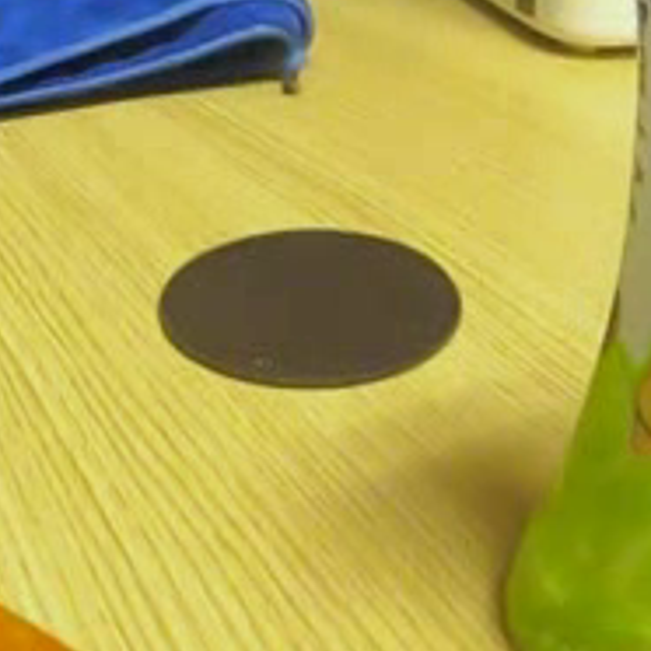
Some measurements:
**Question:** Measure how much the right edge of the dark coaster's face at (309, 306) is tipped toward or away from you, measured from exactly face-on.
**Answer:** toward me by 2°

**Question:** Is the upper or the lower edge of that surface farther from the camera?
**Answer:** the upper edge

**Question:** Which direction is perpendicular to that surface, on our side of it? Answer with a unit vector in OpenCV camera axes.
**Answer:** x=-0.01, y=-0.82, z=-0.58

